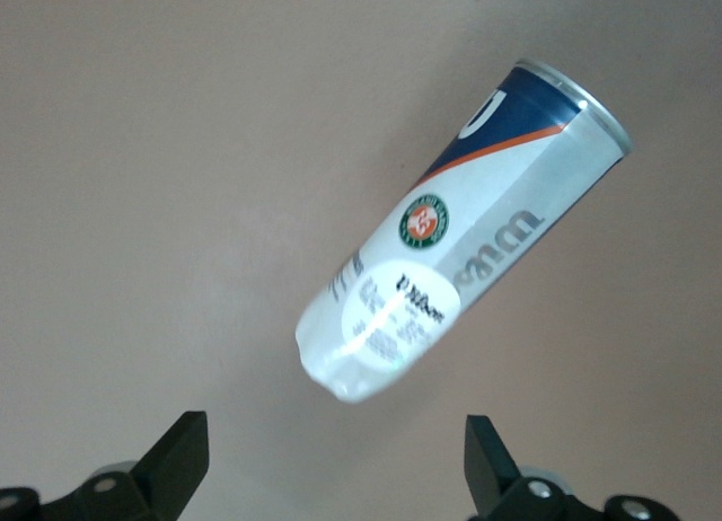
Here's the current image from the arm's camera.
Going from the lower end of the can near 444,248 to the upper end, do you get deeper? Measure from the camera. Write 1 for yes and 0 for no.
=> 0
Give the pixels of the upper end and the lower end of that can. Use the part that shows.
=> 584,89 and 322,386
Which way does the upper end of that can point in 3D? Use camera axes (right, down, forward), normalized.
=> x=0.59, y=-0.74, z=-0.33
